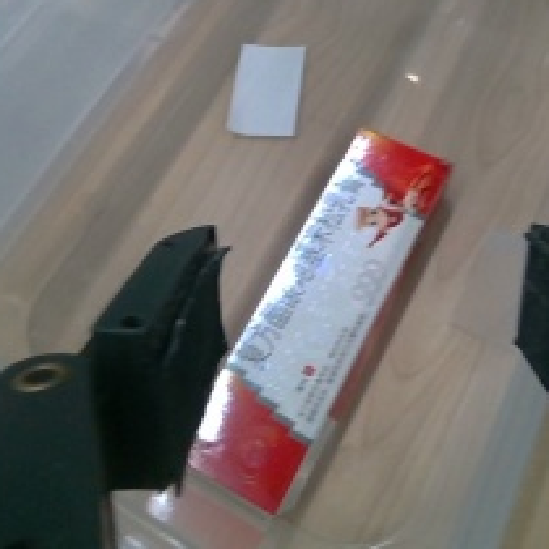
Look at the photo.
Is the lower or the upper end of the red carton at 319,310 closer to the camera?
lower

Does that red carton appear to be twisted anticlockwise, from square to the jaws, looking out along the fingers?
no

